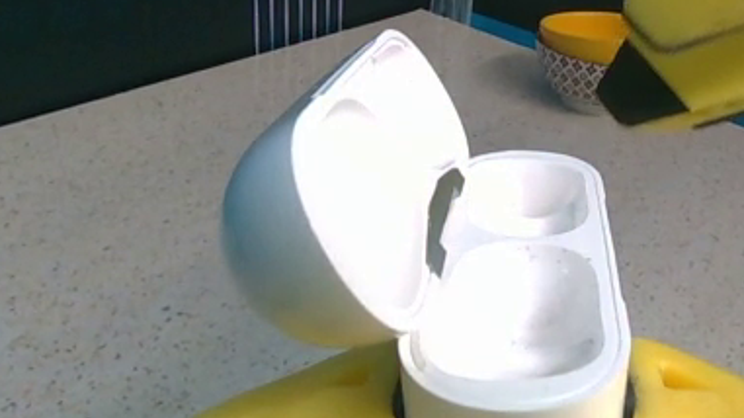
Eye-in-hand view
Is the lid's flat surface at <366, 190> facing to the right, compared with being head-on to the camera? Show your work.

Normal (right, down, forward): x=0.83, y=-0.41, z=-0.38
Result: Yes.

